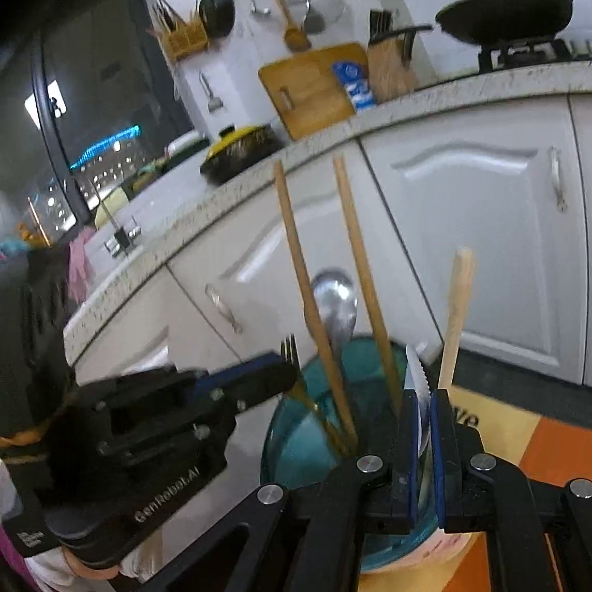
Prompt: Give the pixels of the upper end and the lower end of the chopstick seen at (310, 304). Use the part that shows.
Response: (276, 160) and (358, 445)

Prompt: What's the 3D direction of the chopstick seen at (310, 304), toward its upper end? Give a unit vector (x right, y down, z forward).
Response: x=-0.28, y=-0.95, z=-0.16

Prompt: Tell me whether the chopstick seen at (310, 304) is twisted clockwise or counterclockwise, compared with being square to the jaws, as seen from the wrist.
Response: counterclockwise

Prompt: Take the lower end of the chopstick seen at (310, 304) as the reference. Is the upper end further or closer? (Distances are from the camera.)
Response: closer

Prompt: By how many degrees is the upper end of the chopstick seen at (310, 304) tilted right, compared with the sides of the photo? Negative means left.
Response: -16

